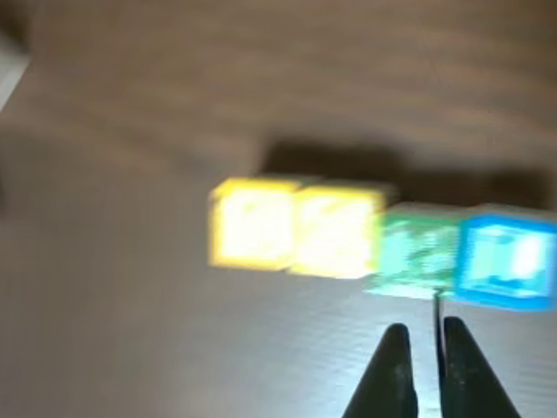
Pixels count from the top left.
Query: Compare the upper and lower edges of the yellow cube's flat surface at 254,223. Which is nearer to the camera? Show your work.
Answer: Normal (right, down, forward): x=-0.39, y=0.13, z=-0.91
Result: Upper.
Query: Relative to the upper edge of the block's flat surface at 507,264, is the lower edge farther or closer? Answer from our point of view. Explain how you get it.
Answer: Normal (right, down, forward): x=-0.34, y=0.08, z=-0.94
Result: Farther.
